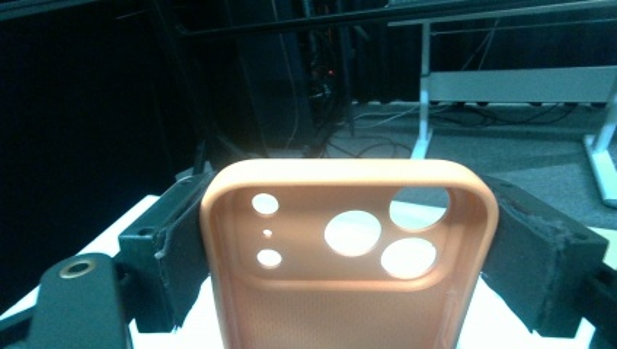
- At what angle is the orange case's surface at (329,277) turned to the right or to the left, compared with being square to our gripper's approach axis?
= To the left by 1 degree.
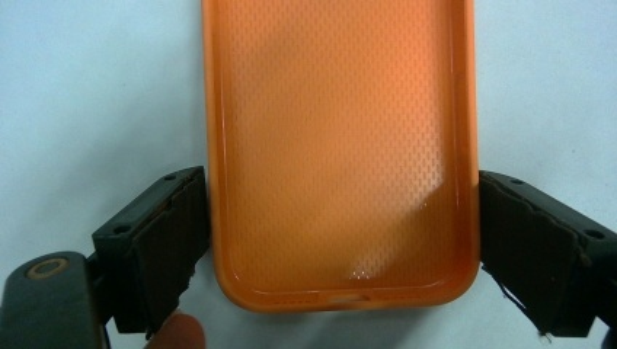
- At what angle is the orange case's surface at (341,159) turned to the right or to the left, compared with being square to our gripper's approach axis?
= To the left by 1 degree.
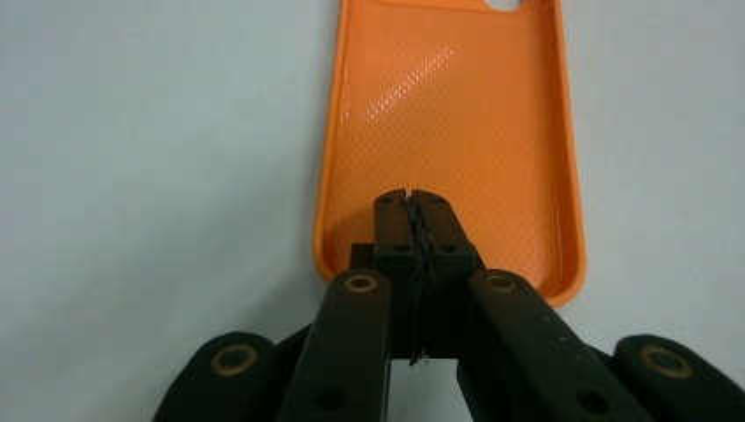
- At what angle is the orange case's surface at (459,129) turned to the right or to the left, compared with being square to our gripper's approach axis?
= To the right by 3 degrees.
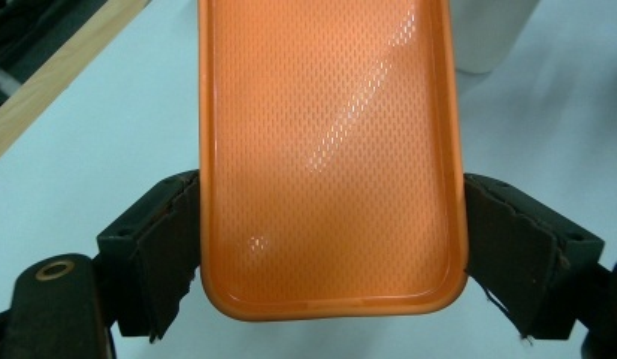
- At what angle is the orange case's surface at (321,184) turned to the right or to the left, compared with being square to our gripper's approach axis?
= 0 degrees.
